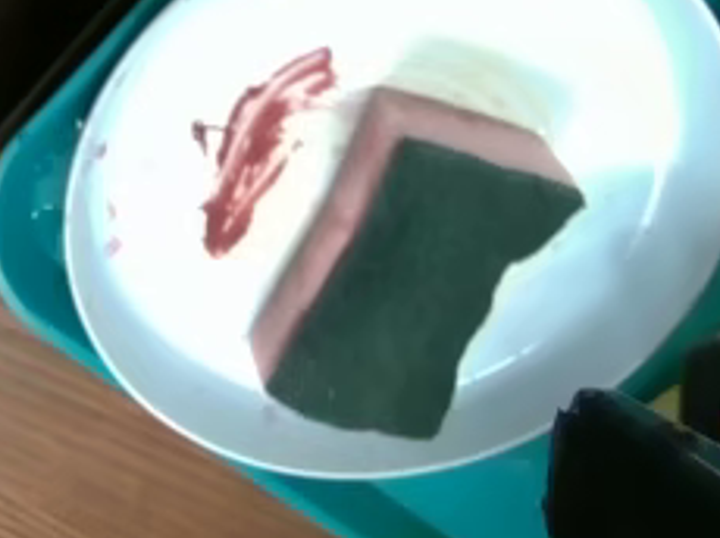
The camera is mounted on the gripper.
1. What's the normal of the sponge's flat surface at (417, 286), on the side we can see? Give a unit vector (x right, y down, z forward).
(0.26, 0.55, -0.79)
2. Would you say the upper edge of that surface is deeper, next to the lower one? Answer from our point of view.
No
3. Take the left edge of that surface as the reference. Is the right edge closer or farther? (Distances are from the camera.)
Farther
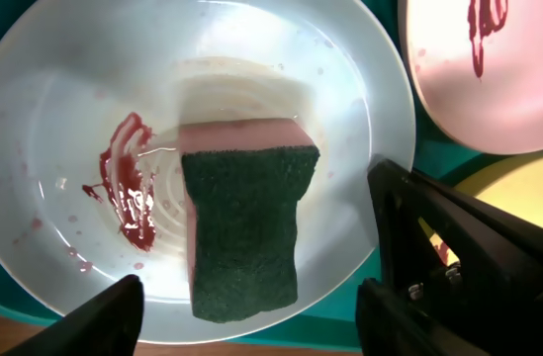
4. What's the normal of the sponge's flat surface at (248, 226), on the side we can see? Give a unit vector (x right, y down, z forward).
(0.30, 0.45, -0.84)
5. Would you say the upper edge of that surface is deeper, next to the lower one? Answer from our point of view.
No
